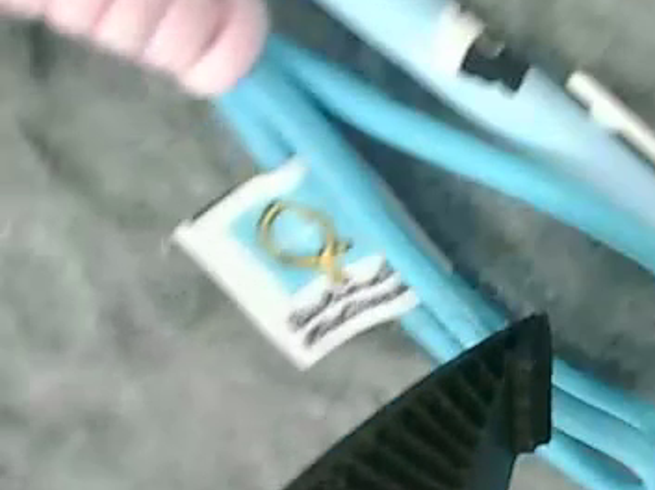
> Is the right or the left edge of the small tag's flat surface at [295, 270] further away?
the left edge
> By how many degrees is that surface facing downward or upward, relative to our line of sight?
downward by 25 deg
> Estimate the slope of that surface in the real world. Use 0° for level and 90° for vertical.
0 deg
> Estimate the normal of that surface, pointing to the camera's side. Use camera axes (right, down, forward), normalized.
(-0.30, 0.38, -0.87)
